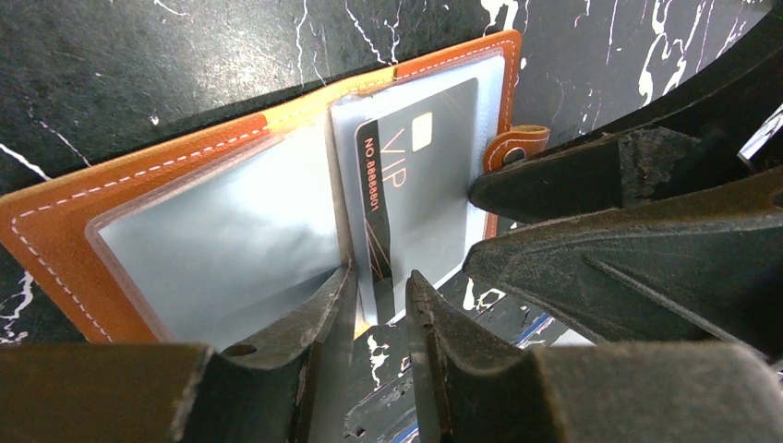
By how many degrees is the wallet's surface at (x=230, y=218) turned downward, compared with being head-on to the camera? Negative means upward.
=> 22
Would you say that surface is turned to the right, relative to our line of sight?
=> yes
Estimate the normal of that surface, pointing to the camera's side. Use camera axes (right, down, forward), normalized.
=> x=0.59, y=0.37, z=-0.72
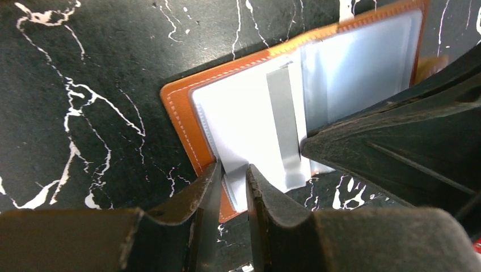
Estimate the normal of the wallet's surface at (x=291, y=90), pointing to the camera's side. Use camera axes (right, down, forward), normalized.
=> x=0.32, y=0.34, z=-0.88
